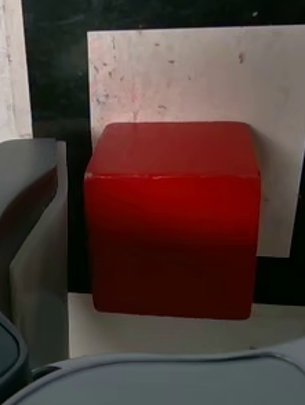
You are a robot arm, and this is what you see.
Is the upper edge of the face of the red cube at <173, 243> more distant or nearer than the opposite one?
Nearer.
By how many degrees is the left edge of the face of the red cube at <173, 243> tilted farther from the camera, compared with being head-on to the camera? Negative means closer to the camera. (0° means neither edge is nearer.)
2
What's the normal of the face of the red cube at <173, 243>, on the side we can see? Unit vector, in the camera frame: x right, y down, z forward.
(-0.06, 0.38, -0.92)
